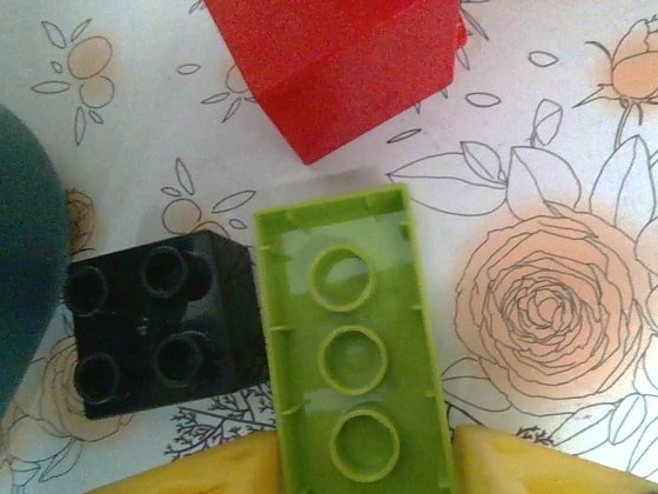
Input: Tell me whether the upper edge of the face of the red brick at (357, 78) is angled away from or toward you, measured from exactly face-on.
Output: toward
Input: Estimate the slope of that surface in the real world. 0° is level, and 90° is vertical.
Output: 88°
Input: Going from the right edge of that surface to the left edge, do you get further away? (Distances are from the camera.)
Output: no
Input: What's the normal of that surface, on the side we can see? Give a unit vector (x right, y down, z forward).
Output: (0.43, 0.86, -0.29)
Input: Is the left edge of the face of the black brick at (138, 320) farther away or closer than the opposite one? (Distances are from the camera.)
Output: farther away
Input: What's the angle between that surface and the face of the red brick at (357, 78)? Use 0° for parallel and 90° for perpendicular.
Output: 86°
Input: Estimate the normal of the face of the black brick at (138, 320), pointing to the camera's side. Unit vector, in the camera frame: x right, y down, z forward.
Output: (-0.16, -0.16, -0.97)
